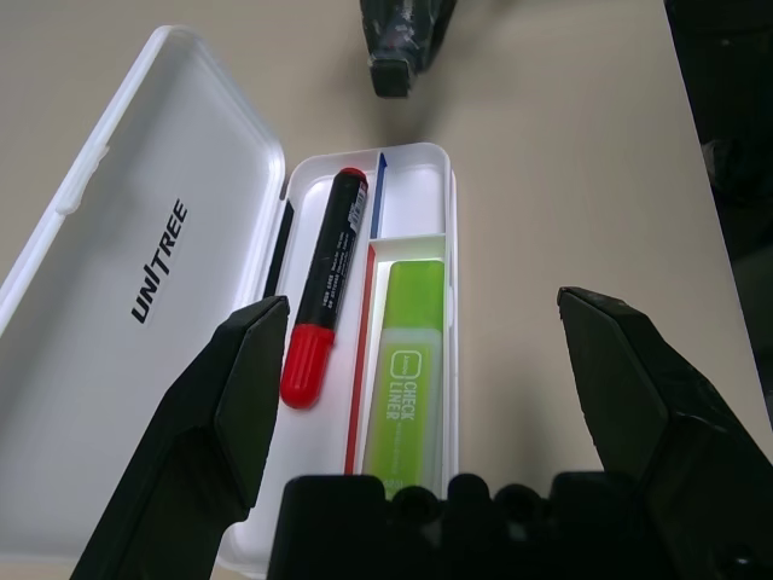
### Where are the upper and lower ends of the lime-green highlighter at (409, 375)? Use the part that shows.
(418, 260) and (398, 499)

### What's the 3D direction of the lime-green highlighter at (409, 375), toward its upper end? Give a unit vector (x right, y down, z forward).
x=0.11, y=-0.84, z=0.53

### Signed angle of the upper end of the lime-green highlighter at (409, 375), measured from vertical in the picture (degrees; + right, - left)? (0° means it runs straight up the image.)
5

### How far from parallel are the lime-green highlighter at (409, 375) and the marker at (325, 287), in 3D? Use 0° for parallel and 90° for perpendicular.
3 degrees

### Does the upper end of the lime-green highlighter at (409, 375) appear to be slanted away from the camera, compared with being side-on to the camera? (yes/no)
Yes

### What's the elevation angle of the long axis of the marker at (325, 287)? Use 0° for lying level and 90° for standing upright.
2 degrees

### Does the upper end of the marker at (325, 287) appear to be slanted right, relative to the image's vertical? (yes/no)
Yes

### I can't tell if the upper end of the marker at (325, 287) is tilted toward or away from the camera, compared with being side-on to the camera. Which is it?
Away

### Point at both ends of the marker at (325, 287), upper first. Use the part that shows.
(355, 168) and (294, 407)

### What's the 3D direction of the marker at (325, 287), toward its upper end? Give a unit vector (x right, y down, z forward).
x=0.15, y=-0.86, z=0.49

